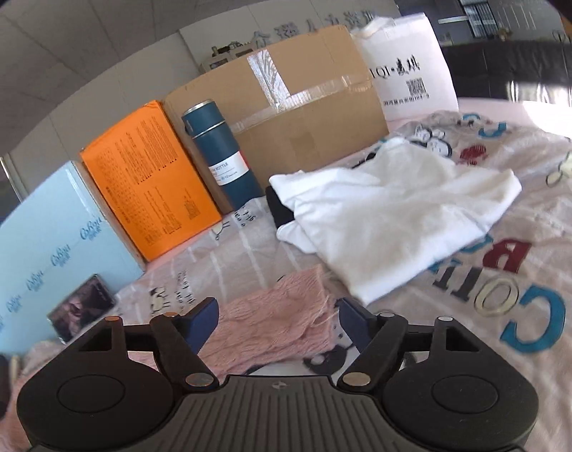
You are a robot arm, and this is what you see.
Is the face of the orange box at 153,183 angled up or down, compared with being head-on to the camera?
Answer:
Down.
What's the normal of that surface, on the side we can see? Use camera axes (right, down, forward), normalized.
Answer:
x=0.25, y=0.34, z=-0.91
